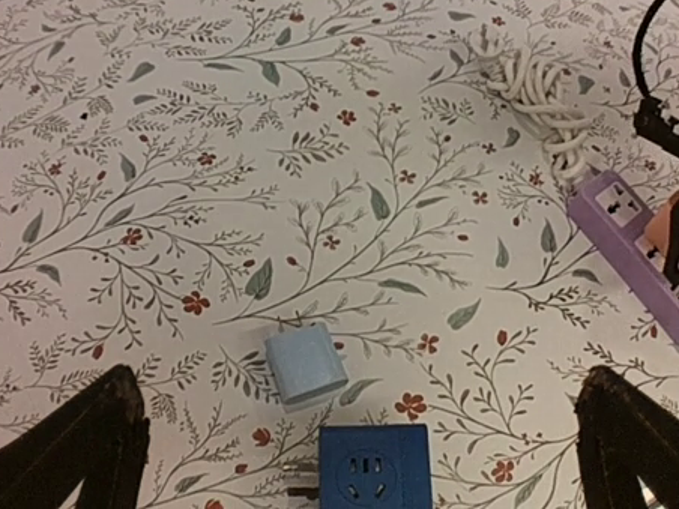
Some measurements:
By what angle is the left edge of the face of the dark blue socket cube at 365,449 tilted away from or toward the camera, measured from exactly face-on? 6° toward
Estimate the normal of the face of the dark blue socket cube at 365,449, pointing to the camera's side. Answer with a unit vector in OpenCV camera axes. (0.06, -0.45, -0.89)
